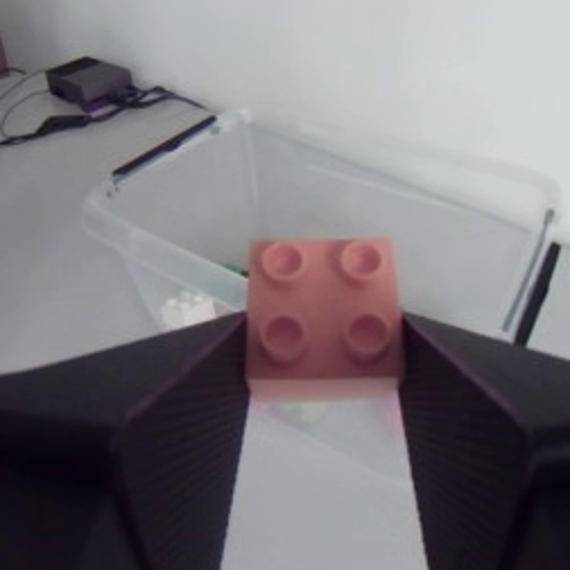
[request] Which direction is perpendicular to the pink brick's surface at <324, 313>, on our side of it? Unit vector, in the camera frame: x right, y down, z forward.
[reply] [-0.12, -0.29, -0.95]
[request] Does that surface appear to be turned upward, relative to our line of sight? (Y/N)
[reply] Y
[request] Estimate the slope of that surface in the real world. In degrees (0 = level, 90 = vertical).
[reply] 31 degrees
